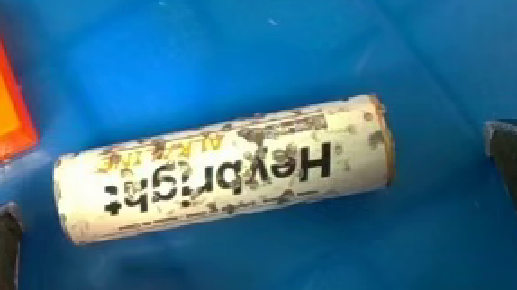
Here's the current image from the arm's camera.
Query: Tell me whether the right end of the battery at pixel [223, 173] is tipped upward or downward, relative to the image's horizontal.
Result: Up.
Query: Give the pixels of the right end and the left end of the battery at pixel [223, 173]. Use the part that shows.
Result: [391, 137] and [57, 208]
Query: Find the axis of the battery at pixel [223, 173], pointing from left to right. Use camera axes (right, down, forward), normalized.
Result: x=0.98, y=-0.21, z=0.03
